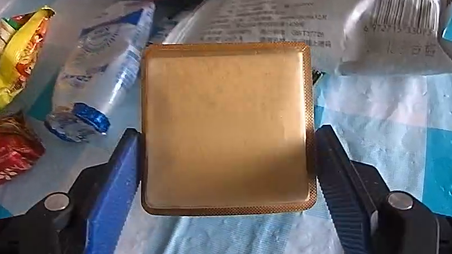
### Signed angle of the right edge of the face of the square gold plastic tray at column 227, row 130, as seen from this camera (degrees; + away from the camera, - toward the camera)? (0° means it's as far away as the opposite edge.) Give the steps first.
Normal (right, down, forward): (-0.04, -0.06, -1.00)
Result: -2

